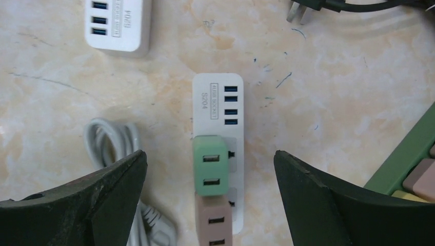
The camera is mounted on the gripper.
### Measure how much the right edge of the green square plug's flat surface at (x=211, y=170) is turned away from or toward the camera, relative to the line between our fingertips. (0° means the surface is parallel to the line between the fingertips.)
away by 4°

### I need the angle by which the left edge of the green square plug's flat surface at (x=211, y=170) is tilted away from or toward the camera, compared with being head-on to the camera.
toward by 3°

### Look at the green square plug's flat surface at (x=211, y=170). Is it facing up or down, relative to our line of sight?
down

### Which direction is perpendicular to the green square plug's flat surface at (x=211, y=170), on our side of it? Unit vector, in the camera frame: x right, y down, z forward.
x=0.08, y=0.08, z=-0.99

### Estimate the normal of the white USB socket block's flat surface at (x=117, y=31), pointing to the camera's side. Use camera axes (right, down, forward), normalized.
x=0.07, y=0.14, z=-0.99

